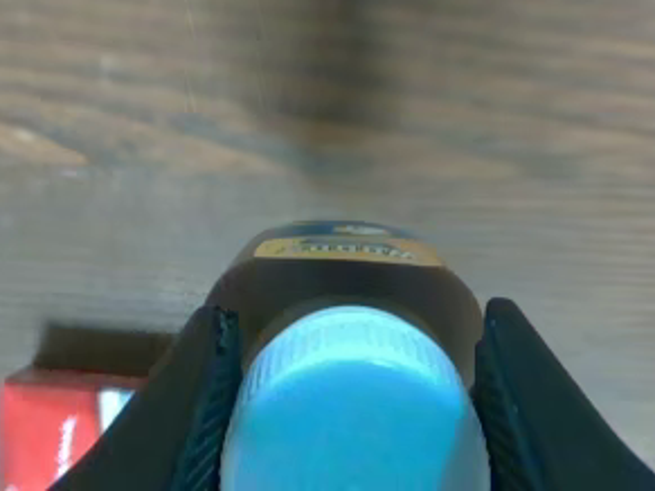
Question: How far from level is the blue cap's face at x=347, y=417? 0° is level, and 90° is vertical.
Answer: 7 degrees

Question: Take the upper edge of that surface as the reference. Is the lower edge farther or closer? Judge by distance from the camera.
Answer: Farther

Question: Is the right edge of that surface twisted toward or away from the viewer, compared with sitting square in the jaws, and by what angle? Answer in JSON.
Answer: {"direction": "away", "degrees": 5}

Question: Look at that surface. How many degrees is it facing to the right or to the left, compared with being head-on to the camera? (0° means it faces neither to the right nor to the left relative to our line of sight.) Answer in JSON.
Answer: {"direction": "right", "degrees": 6}

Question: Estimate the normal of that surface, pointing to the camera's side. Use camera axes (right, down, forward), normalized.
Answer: [0.08, 0.10, -0.99]

